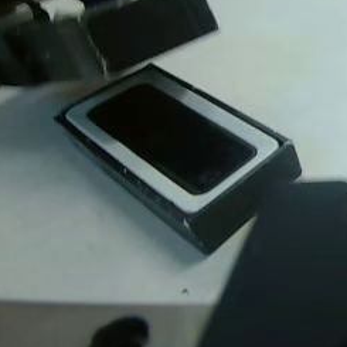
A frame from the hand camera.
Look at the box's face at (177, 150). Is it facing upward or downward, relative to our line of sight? up
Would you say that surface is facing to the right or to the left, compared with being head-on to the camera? left
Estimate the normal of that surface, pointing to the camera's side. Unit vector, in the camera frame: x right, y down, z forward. [-0.36, -0.66, -0.67]
